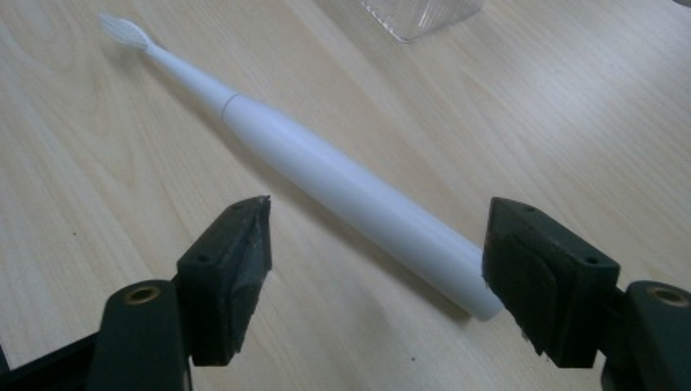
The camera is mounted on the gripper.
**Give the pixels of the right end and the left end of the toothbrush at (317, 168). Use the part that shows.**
(505, 302) and (101, 14)

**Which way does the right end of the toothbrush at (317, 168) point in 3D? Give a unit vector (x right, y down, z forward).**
x=0.80, y=0.57, z=-0.17

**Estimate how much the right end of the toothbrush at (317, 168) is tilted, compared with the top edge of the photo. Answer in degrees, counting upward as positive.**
-35

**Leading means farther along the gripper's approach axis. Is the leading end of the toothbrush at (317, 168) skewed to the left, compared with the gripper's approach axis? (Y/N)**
Y

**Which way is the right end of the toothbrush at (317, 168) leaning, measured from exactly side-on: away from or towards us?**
Towards.

